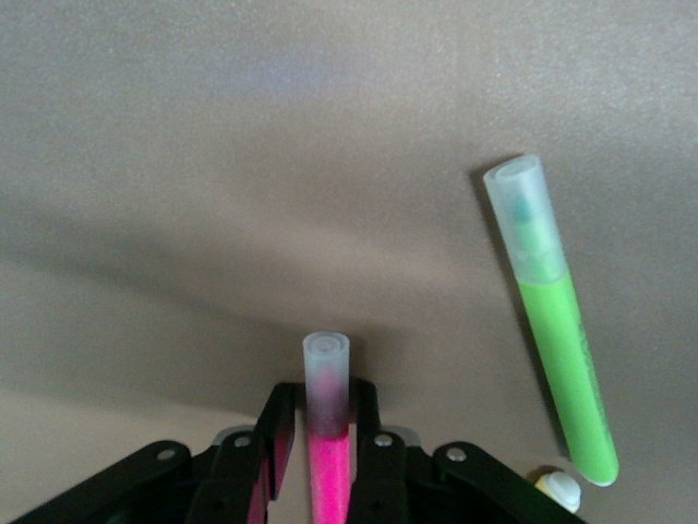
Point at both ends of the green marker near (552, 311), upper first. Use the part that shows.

(509, 160) and (602, 486)

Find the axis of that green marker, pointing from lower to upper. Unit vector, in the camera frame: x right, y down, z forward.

[-0.40, -0.85, -0.34]

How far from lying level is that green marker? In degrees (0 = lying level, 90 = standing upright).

2°

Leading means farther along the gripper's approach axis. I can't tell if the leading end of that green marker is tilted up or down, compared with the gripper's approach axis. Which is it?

Down

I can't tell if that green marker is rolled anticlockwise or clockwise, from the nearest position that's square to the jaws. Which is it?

Anticlockwise

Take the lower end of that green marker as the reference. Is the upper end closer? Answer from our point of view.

Yes

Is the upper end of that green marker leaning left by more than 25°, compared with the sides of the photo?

No

